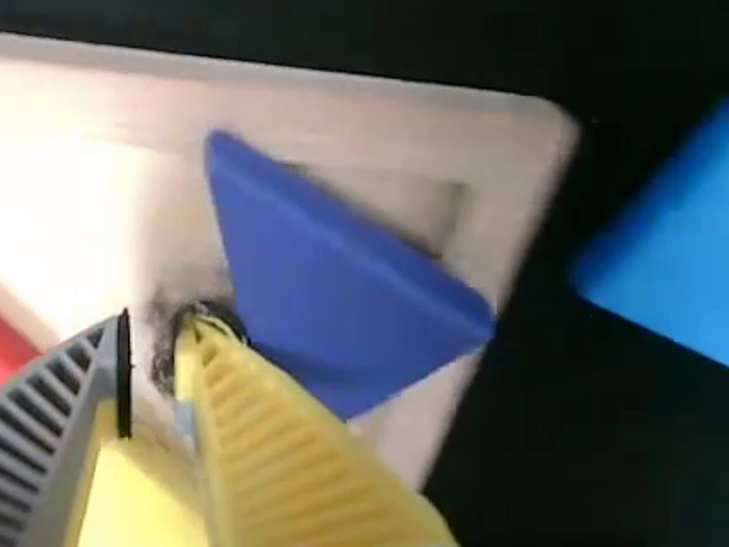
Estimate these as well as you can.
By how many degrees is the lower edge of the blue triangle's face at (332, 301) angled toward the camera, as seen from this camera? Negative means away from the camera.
-37
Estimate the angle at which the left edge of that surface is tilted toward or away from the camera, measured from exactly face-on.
toward by 1 degree
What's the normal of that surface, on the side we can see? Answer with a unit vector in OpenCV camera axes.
x=0.05, y=0.58, z=-0.81
